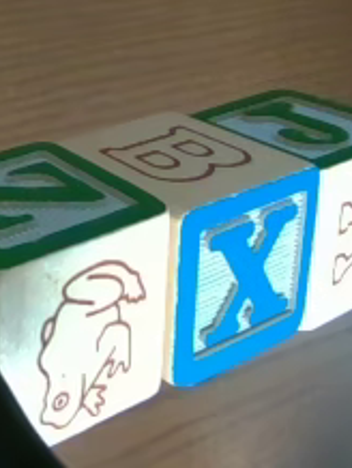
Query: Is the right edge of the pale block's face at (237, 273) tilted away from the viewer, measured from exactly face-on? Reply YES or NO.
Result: YES
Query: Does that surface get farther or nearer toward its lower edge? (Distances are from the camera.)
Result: farther
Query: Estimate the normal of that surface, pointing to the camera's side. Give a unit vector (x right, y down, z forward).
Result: (0.70, 0.35, -0.62)
